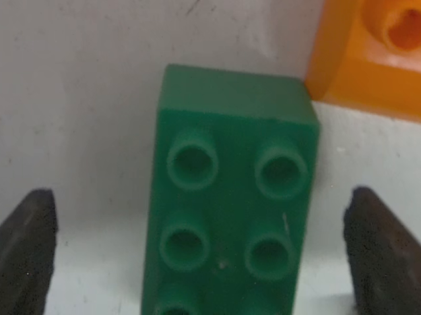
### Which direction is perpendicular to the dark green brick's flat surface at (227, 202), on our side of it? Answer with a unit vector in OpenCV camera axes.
(0.02, 0.52, -0.85)

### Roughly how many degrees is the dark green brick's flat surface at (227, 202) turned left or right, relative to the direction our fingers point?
Left by 3 degrees

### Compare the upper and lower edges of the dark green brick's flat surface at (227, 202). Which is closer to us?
The upper edge

